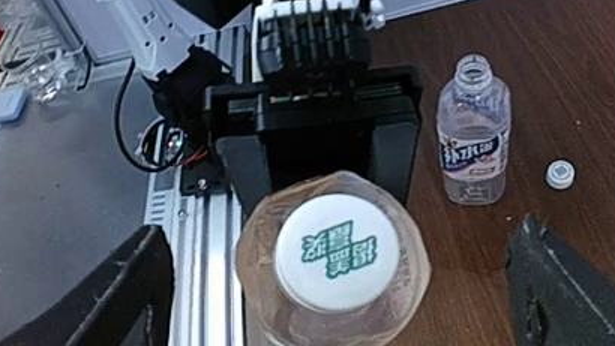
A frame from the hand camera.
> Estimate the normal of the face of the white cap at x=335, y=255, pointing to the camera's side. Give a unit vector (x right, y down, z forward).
x=-0.05, y=-0.05, z=-1.00
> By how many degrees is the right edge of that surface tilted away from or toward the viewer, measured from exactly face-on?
0°
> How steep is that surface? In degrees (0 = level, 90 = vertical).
32°
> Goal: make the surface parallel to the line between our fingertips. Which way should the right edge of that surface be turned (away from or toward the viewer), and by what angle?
turn it toward the viewer by 1°
